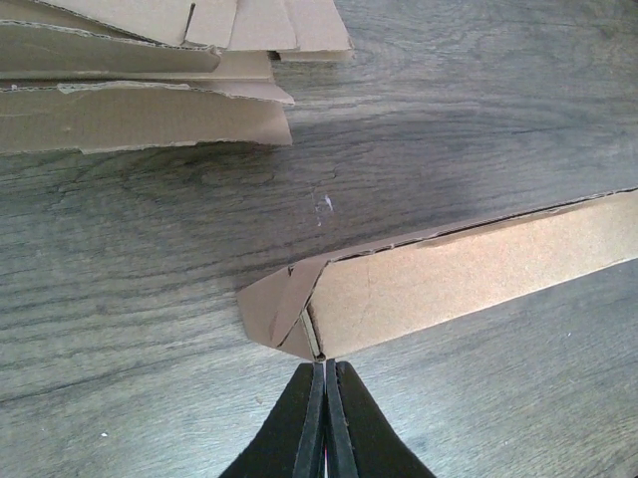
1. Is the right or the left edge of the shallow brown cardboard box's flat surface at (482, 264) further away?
right
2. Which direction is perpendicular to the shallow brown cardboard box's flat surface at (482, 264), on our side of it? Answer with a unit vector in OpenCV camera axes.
(0.36, -0.02, -0.93)
